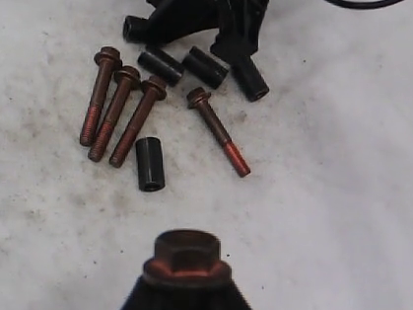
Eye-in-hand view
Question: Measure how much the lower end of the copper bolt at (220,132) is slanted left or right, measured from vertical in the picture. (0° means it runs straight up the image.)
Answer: 32° right

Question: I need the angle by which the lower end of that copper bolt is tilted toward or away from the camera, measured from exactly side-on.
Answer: 5° toward

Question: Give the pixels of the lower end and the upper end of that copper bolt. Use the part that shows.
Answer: (246,175) and (193,89)

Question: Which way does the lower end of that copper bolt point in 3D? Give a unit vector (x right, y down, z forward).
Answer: [0.53, 0.85, -0.07]

